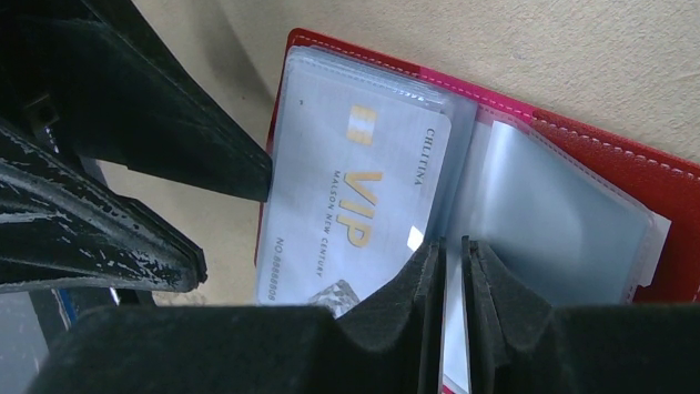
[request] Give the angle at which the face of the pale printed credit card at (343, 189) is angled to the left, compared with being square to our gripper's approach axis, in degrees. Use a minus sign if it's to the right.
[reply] 23
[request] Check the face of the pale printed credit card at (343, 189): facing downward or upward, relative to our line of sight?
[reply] Downward
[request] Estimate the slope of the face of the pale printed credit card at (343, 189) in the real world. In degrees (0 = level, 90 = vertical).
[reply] 11 deg
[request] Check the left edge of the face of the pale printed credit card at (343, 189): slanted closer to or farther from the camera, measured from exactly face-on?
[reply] Farther from the camera
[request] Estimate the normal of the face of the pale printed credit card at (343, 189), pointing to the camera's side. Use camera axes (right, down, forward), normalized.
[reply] (-0.52, 0.27, -0.81)
